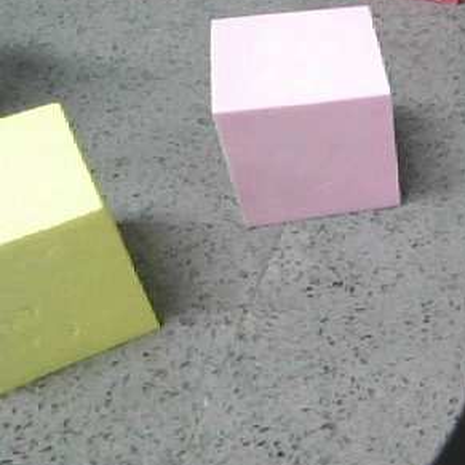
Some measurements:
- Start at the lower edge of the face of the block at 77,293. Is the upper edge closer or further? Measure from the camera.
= Closer.
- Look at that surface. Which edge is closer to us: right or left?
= The left edge.
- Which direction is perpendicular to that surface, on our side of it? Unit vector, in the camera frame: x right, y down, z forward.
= [0.35, 0.62, -0.70]
